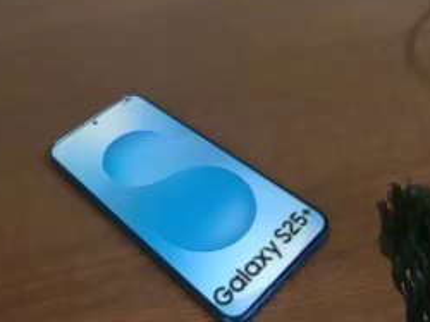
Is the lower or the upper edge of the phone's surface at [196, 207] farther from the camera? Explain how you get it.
Normal (right, down, forward): (-0.09, -0.68, -0.72)
Result: the upper edge

